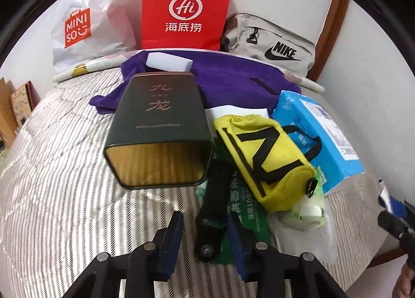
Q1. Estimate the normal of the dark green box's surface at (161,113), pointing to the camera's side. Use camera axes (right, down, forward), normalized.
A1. x=0.17, y=-0.64, z=-0.75

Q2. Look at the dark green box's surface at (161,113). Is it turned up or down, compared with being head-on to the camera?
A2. Up.

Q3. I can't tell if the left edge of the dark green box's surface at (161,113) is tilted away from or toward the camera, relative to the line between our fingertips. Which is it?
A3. Toward.

